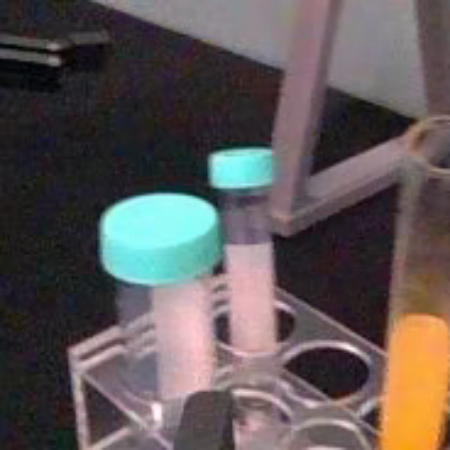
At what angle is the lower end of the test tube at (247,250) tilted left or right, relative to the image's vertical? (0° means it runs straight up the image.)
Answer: right by 6°
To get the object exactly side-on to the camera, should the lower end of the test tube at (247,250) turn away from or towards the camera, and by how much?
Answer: turn it towards the camera by 13°
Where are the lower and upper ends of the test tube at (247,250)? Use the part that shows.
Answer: (257,354) and (236,149)
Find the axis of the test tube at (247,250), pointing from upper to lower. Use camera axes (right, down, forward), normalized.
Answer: x=0.11, y=0.98, z=0.19
